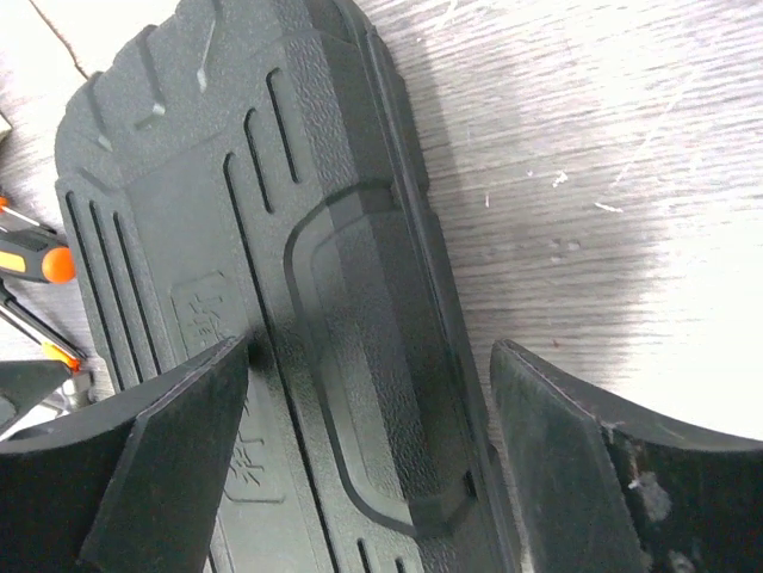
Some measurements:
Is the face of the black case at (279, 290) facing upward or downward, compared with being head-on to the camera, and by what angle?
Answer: 12 degrees downward
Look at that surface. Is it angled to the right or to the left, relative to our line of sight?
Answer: To the left
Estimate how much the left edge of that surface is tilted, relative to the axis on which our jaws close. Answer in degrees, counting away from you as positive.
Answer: 28
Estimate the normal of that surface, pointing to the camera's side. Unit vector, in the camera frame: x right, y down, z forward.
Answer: (-0.46, 0.15, -0.87)
